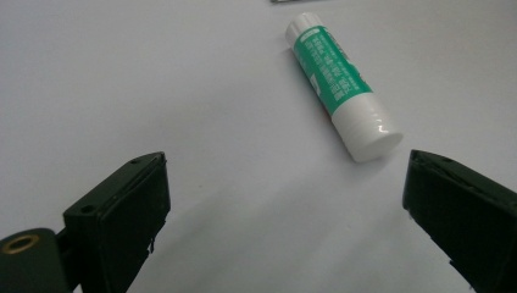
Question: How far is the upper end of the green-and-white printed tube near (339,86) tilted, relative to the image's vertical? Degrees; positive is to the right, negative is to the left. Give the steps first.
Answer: Ends: upper (295,17); lower (383,153)
Result: -33

